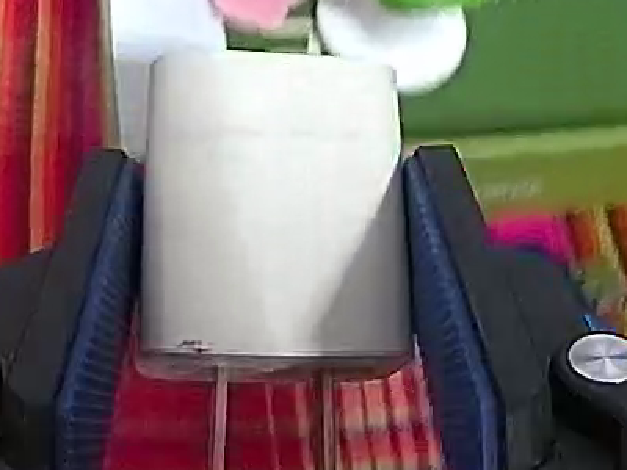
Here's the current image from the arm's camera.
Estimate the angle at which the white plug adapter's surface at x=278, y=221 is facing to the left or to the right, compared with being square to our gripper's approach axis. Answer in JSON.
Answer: {"direction": "right", "degrees": 7}
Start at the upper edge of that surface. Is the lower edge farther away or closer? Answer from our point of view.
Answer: Closer
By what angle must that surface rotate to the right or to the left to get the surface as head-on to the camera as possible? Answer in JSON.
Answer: {"turn": "left", "degrees": 7}
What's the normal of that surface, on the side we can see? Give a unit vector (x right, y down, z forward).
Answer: (0.15, -0.16, -0.97)
